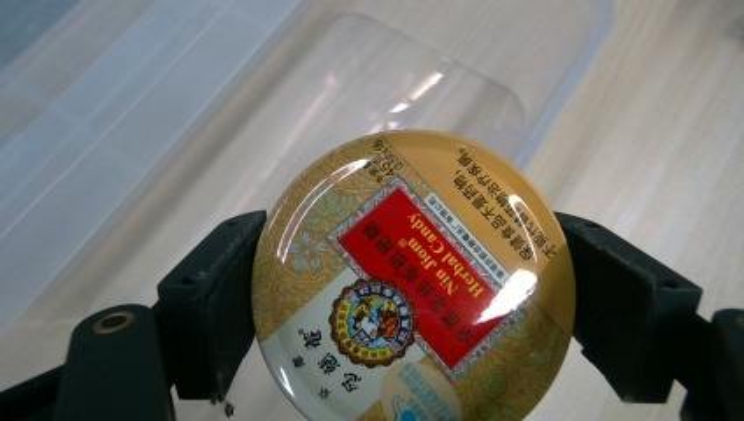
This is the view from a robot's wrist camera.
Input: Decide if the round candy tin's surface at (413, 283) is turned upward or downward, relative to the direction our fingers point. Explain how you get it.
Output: Normal (right, down, forward): (0.00, -0.12, -0.99)
Fingers: (0.00, -0.30, 0.95)
Result: Up
